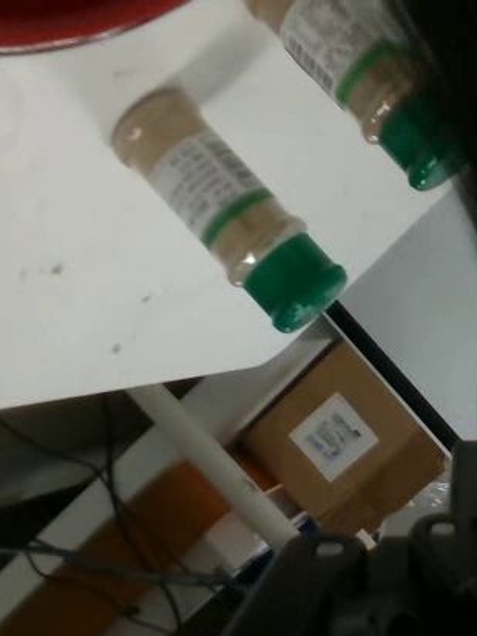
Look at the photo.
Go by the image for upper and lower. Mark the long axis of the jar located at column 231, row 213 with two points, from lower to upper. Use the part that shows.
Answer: column 321, row 311 and column 132, row 106
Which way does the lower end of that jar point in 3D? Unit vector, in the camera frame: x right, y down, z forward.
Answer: [0.63, 0.72, -0.27]
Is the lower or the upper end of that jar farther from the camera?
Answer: the upper end
